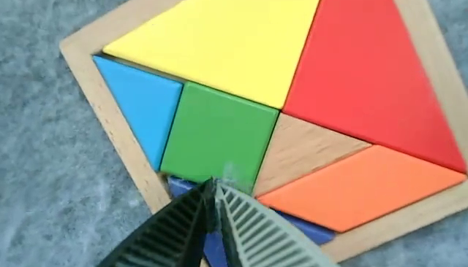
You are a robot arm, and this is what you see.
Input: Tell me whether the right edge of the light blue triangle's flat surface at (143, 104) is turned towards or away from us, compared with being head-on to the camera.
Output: Towards
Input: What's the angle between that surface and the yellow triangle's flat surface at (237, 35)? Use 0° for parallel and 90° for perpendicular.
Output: 3°
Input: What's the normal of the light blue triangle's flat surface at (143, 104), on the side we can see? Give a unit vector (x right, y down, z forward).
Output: [-0.11, 0.12, -0.99]
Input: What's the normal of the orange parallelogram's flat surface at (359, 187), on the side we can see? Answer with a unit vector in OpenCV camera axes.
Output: [-0.05, 0.14, -0.99]
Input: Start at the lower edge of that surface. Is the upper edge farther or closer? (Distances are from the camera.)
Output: Closer
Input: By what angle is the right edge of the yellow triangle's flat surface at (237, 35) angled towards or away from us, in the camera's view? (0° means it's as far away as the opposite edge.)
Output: Towards by 4°
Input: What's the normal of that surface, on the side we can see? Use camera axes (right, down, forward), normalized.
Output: [-0.08, 0.09, -0.99]
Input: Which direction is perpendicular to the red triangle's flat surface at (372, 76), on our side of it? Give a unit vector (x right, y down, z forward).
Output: [-0.06, 0.09, -0.99]
